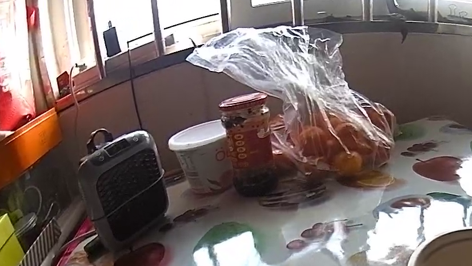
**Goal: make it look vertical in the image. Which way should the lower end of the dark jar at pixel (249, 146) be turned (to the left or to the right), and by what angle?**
Turn it left by 6 degrees.

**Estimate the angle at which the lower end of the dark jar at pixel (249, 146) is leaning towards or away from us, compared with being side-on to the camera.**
Away by 18 degrees.

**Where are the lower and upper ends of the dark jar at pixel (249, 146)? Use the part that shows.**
(255, 197) and (245, 94)

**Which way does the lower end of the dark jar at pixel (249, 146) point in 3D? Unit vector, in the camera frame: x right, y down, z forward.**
[0.14, 0.96, 0.26]

